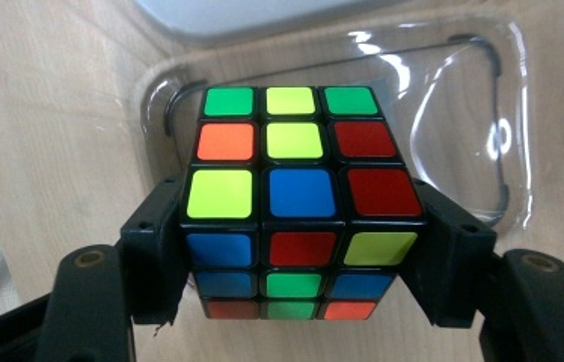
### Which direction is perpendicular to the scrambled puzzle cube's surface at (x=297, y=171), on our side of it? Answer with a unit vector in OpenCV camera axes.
(0.05, -0.62, -0.78)

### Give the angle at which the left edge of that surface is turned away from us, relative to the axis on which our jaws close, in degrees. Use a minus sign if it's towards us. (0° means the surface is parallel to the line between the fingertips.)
1

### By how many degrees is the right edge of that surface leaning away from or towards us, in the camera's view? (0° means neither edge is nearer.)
6 deg away from us

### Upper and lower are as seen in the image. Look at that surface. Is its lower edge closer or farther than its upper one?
Closer

